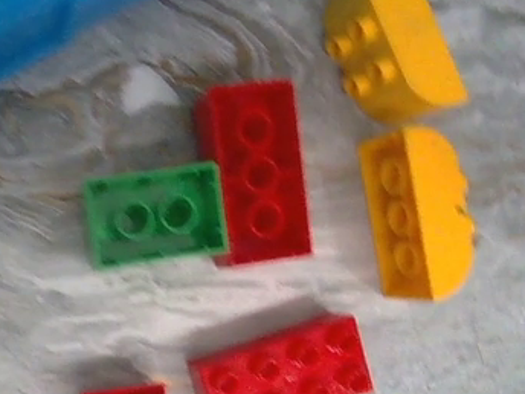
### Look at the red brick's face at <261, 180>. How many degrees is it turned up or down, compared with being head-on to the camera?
Up by 7 deg.

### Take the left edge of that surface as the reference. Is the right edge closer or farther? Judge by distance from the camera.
Farther.

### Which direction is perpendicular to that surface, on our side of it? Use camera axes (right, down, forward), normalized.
(0.30, -0.09, -0.95)

